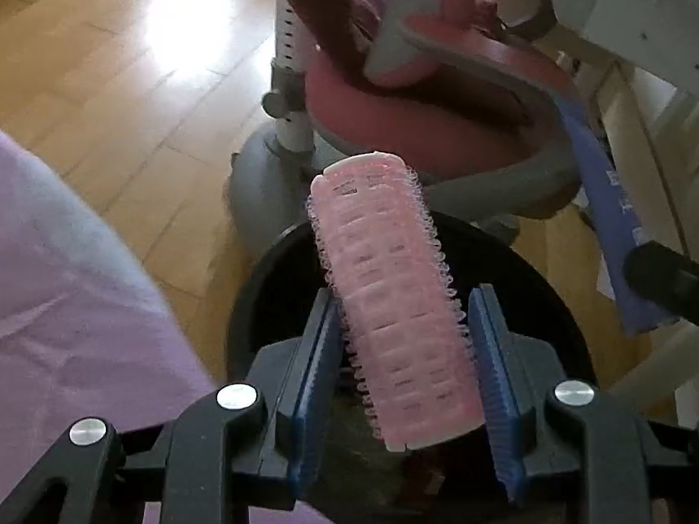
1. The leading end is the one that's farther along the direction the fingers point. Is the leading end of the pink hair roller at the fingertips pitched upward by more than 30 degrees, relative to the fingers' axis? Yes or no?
Yes.
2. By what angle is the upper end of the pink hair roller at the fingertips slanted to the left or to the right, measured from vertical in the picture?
Left by 17 degrees.
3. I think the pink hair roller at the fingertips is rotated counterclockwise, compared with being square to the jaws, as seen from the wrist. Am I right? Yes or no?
Yes.
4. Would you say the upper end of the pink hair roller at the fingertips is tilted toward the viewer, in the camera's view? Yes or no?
No.
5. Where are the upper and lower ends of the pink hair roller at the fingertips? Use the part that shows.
(352, 157) and (441, 444)
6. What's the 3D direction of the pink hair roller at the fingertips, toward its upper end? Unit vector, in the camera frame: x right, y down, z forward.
x=-0.25, y=-0.92, z=0.31
